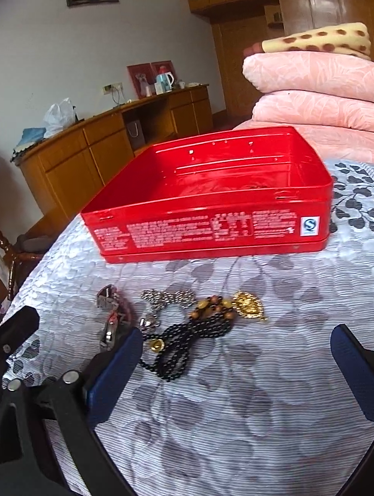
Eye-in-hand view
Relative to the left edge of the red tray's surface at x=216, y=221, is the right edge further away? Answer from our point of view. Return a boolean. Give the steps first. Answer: Normal (right, down, forward): x=-0.21, y=0.66, z=-0.73
Result: false
